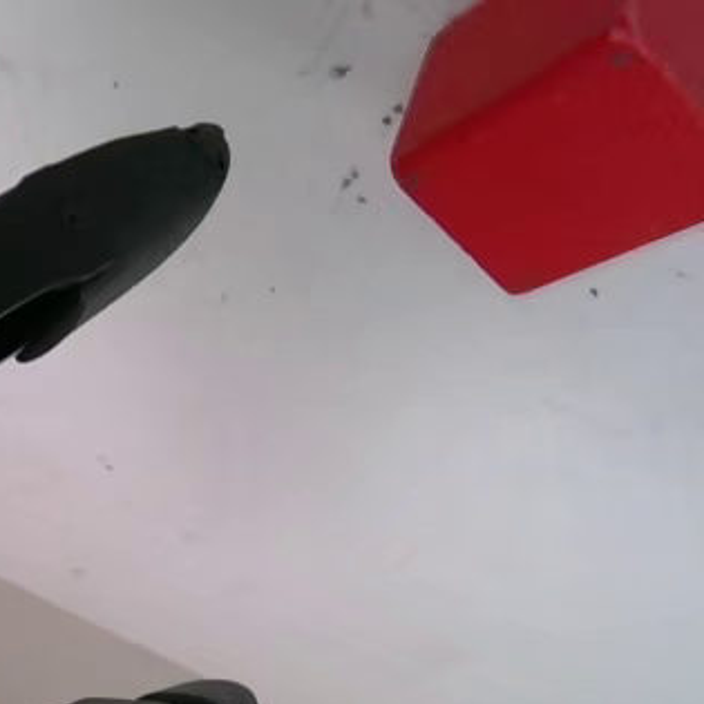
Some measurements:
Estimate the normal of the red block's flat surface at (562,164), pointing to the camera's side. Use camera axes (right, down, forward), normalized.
(-0.24, 0.71, -0.66)
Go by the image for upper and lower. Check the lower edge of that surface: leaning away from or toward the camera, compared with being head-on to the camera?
away
